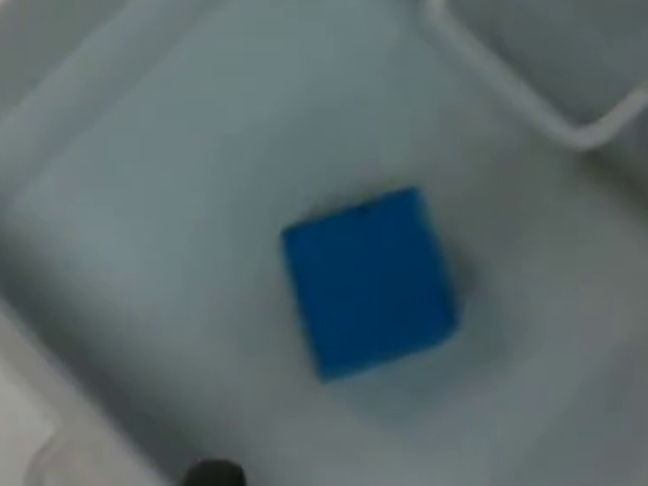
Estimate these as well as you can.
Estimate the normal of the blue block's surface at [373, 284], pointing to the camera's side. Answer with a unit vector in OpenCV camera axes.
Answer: [0.03, -0.23, -0.97]
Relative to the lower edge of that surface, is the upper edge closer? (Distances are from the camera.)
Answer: no
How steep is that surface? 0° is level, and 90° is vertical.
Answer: 5°
